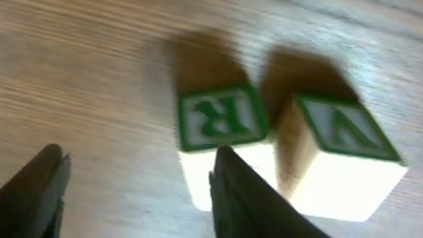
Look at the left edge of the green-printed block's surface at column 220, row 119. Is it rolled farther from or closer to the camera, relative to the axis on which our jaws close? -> farther
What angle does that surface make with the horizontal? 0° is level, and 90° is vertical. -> 84 deg
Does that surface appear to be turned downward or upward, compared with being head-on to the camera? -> up
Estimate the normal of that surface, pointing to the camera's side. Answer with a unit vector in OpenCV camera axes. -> [-0.15, -0.62, -0.77]
